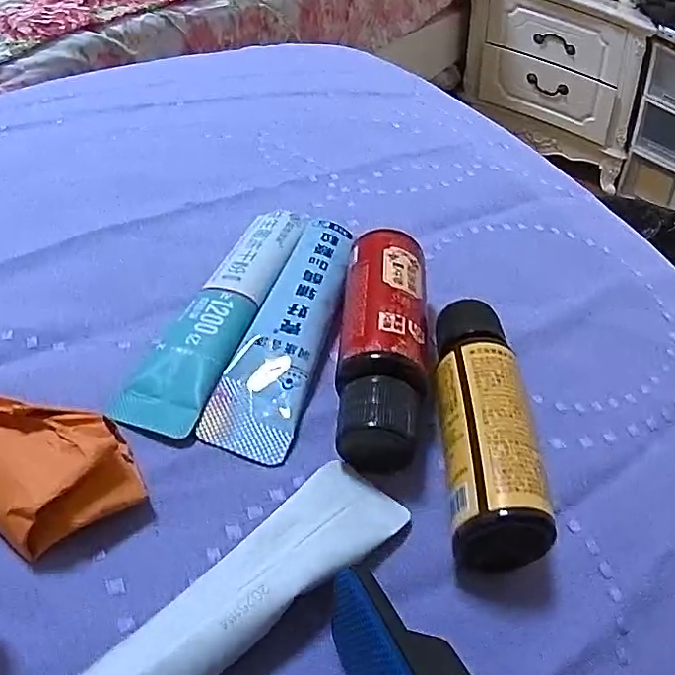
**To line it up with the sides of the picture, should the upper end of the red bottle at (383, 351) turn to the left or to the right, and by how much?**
0°.

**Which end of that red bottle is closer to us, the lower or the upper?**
Lower.

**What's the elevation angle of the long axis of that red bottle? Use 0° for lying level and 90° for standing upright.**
9°.

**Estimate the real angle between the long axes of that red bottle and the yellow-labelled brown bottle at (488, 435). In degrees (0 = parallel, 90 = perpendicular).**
10°.

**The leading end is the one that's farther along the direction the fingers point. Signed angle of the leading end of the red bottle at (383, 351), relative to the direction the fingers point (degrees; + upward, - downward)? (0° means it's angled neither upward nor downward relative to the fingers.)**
47

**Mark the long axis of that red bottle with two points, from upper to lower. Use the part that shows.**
(379, 228) and (380, 474)

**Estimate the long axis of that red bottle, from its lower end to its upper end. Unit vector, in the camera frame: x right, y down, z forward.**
(0.04, -0.79, 0.61)

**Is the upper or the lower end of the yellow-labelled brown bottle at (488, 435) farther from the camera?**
Upper.

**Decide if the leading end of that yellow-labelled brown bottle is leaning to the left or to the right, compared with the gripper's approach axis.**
Right.

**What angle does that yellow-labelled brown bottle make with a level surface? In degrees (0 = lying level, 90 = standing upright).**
1°.

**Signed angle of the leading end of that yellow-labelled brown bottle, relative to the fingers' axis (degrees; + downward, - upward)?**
-37

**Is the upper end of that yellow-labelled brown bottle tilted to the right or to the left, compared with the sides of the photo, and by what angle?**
Left by 11°.

